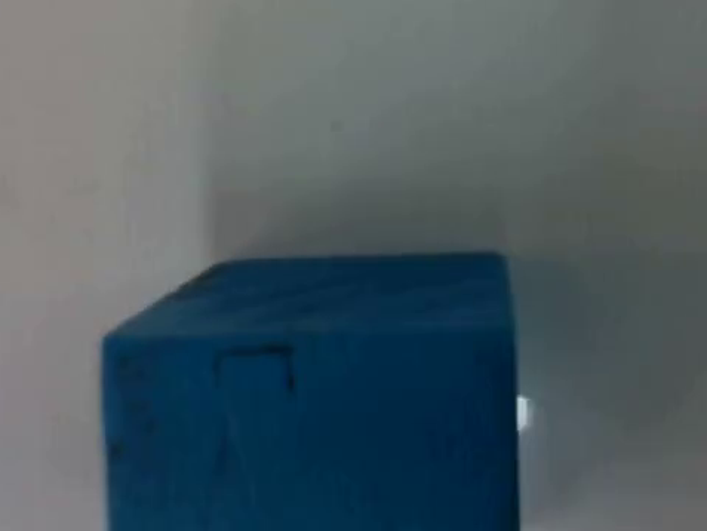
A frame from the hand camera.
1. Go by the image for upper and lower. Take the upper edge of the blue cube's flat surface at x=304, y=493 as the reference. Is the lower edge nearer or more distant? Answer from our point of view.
more distant
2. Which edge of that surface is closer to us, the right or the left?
the right edge
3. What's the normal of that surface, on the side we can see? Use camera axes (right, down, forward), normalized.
x=-0.16, y=0.22, z=-0.96
